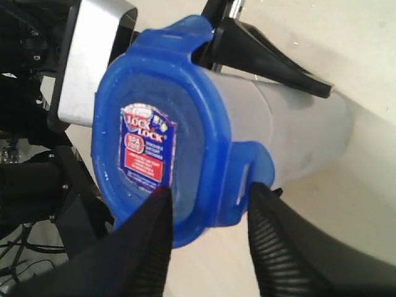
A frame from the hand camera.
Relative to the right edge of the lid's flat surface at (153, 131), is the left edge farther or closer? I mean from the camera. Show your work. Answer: Normal (right, down, forward): [-0.69, 0.13, -0.71]
Result: farther
